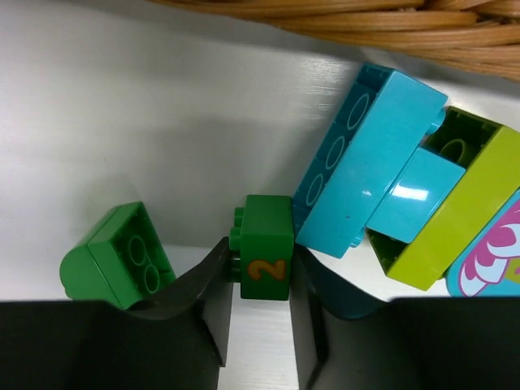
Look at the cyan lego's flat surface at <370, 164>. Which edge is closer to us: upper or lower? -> upper
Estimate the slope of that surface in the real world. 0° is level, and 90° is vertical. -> 2 degrees
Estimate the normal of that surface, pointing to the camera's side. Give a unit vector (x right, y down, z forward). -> [-0.06, 0.43, -0.90]
